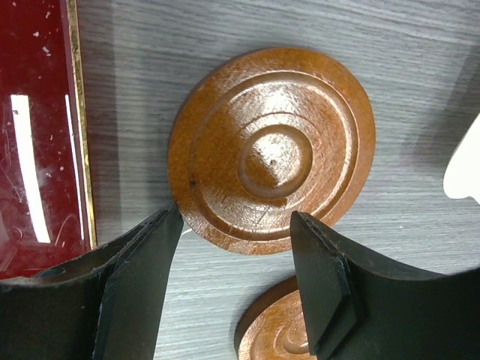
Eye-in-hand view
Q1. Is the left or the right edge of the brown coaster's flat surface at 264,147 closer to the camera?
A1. the left edge

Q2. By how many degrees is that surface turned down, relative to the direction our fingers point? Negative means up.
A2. -27

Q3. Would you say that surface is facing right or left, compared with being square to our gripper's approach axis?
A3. right

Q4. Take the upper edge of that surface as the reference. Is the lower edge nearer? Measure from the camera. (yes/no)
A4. no

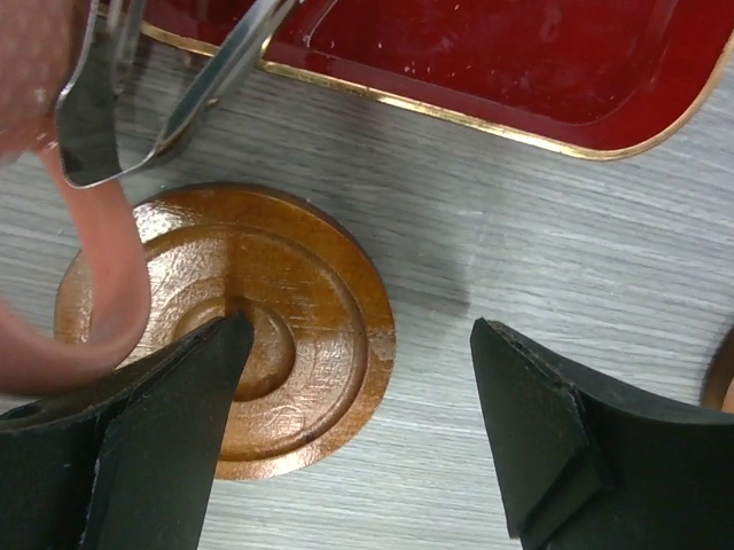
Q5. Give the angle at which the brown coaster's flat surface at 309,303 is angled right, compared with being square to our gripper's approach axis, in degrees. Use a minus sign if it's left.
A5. 3

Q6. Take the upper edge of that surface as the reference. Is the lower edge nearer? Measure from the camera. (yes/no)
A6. no

